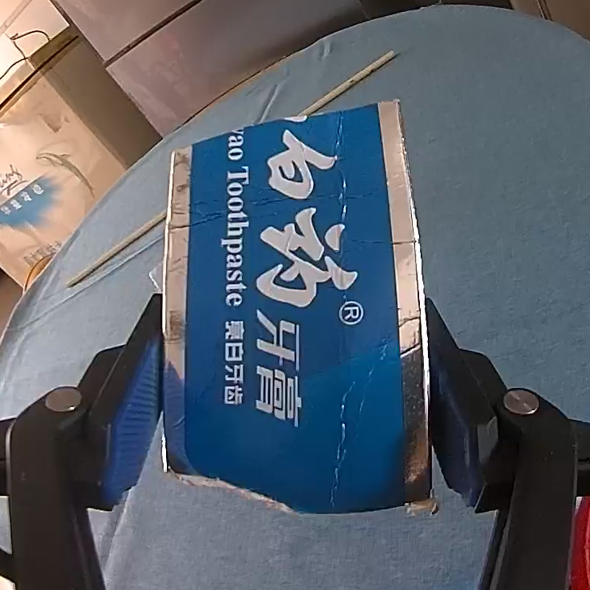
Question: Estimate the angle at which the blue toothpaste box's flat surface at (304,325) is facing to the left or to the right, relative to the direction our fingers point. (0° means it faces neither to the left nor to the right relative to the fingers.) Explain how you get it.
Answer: Normal (right, down, forward): (-0.19, -0.20, -0.96)
Fingers: (-0.02, -0.49, 0.87)
Result: 16° to the left

